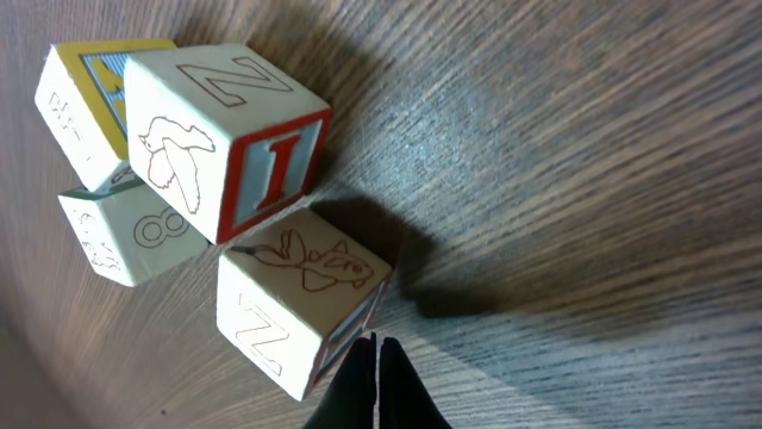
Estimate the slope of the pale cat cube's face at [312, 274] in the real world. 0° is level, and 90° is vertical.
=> 90 deg.
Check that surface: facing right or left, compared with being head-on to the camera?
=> Right.
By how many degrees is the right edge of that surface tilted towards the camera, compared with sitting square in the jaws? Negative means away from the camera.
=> -17
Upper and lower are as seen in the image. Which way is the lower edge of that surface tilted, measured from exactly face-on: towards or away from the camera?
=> Towards.
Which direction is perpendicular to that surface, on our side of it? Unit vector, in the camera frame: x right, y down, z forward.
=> [0.30, -0.74, -0.60]
